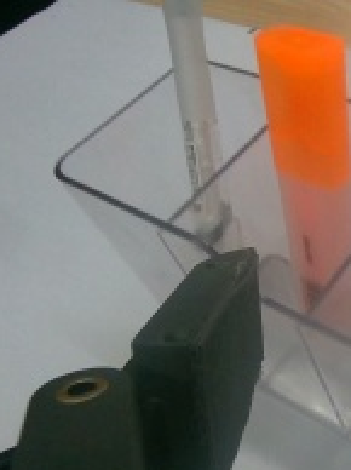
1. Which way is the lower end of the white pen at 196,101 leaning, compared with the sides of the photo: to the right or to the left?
right
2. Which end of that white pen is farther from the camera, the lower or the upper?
lower
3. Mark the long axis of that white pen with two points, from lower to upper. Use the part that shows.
209,191 and 181,1
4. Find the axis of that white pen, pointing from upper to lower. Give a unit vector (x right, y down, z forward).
[0.15, 0.89, 0.44]
